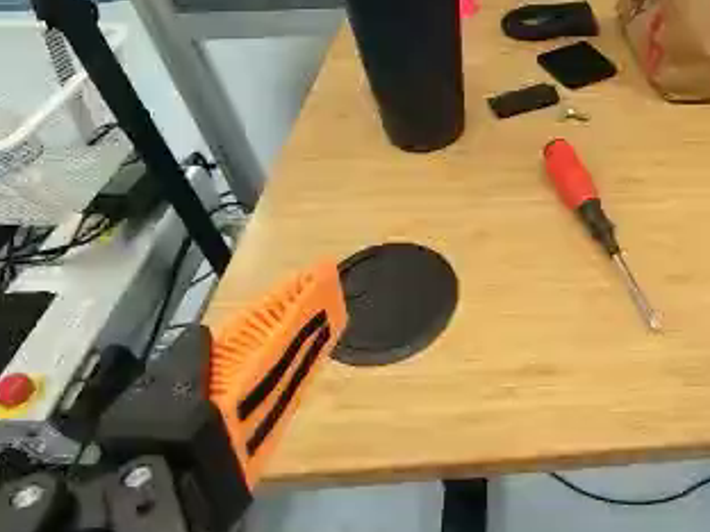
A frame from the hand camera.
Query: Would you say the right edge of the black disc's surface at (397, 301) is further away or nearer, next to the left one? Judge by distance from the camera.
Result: nearer
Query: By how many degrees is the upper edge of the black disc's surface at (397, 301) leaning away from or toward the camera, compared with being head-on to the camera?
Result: 38° away
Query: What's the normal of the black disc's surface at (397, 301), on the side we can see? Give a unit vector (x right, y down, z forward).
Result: x=-0.25, y=-0.65, z=-0.72
